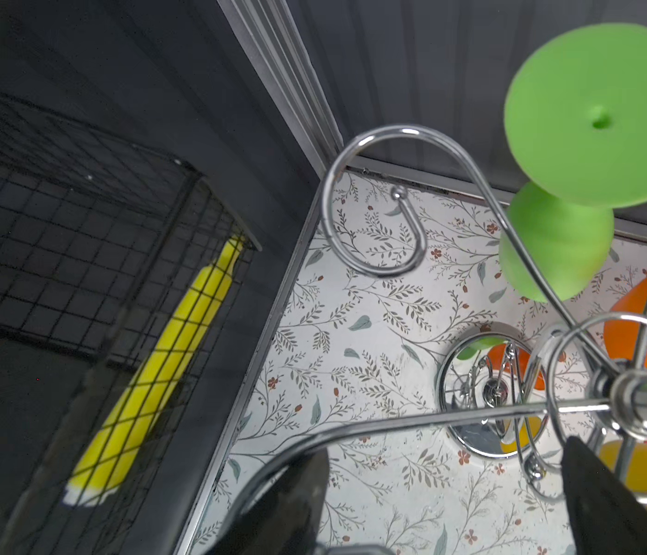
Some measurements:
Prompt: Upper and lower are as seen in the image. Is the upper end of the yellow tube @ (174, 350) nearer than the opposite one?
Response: No

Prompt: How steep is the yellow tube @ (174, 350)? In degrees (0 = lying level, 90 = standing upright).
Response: 15 deg

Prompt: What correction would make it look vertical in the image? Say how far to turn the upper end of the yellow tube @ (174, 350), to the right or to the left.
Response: Turn it 31 deg to the left

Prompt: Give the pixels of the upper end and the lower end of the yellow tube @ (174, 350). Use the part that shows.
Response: (240, 238) and (81, 505)

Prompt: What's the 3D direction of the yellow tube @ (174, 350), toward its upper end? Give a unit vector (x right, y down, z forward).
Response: [0.32, -0.83, 0.46]

